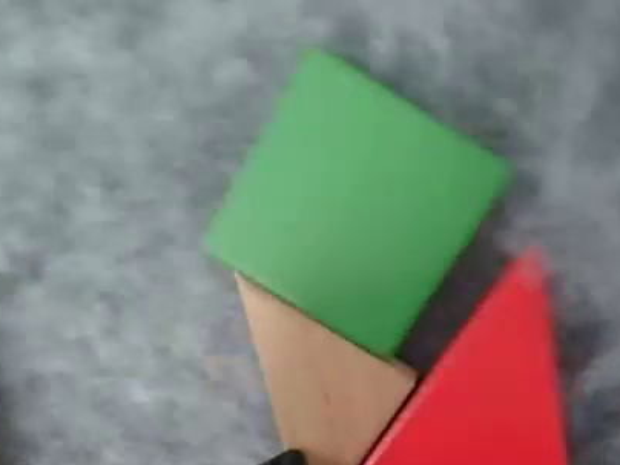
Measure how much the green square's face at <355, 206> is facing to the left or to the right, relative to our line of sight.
Left by 6°.
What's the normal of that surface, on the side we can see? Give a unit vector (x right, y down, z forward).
x=-0.17, y=0.02, z=-0.98
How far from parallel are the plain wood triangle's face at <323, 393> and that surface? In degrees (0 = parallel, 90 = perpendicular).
10°.
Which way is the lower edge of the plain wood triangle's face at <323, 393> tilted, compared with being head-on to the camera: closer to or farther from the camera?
Farther.
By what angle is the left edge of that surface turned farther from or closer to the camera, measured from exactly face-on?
Farther by 17°.
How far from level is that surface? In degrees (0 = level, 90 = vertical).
11°.
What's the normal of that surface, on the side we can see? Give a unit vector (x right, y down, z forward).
x=-0.29, y=0.14, z=-0.95
